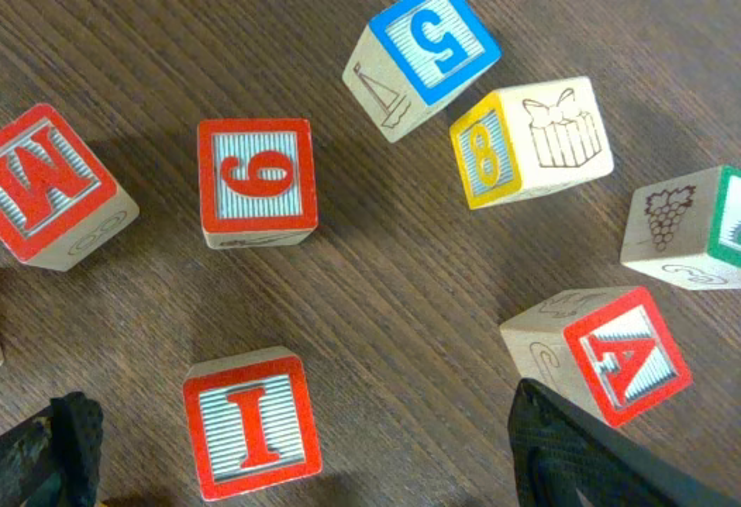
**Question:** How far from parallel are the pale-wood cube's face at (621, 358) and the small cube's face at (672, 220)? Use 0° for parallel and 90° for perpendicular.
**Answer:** 87°

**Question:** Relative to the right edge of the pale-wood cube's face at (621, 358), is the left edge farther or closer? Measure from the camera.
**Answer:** Closer

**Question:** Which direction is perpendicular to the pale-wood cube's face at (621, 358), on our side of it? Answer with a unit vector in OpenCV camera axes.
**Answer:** [0.28, -0.12, -0.95]

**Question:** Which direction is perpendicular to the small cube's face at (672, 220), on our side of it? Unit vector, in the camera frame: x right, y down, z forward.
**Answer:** [-0.91, -0.33, -0.27]

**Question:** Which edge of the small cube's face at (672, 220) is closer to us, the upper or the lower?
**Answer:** The lower edge

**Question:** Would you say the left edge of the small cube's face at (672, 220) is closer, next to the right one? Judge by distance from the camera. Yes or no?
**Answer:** No

